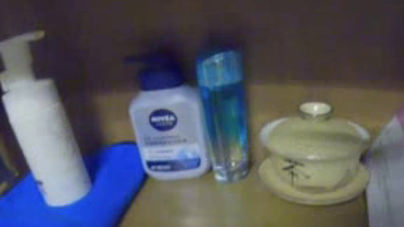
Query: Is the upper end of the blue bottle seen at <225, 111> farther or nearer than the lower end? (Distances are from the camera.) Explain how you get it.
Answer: Ends: upper <218, 43>; lower <232, 181>
Axis, lower to upper (right, down, forward): (-0.12, -0.89, -0.45)
Result: nearer
